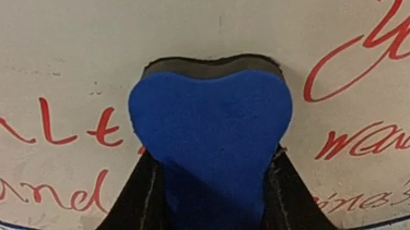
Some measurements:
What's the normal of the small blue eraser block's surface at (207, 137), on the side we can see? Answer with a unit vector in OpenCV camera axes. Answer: x=-0.07, y=0.34, z=-0.94
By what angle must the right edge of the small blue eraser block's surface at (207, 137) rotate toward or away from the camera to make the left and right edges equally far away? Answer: turn it 4 degrees away from the camera
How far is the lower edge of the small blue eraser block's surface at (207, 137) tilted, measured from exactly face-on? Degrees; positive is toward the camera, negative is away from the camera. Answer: -23
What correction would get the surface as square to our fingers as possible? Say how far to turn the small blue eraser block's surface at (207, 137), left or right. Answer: turn it 3 degrees right
